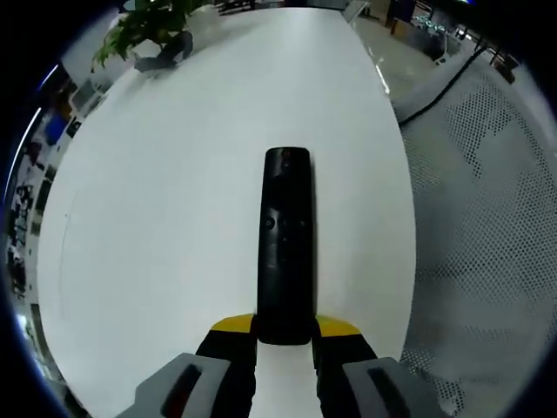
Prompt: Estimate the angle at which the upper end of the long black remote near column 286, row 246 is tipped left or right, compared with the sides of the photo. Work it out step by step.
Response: Ends: upper column 287, row 147; lower column 285, row 344
Result: right by 1 degree

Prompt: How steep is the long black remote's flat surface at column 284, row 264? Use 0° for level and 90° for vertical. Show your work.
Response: Normal (right, down, forward): x=-0.08, y=-0.30, z=-0.95
Up: x=-0.10, y=-0.34, z=-0.94
Result: 3 degrees

